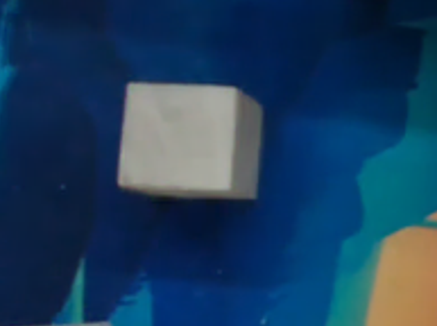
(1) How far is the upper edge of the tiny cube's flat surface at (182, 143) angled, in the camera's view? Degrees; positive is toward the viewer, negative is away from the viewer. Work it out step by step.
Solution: Normal (right, down, forward): [-0.29, -0.14, -0.95]
Result: -9
